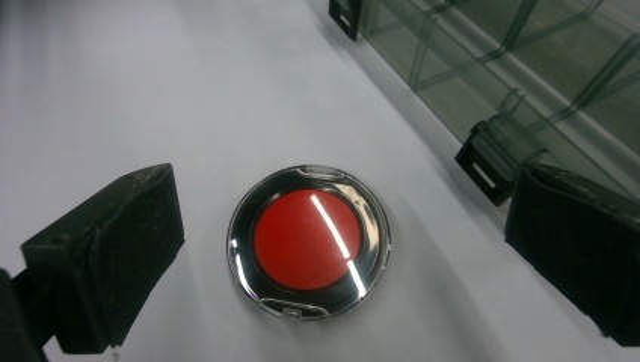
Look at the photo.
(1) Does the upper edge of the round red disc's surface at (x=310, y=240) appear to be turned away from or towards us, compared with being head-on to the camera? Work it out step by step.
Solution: Normal (right, down, forward): x=-0.06, y=-0.42, z=-0.90
Result: Away
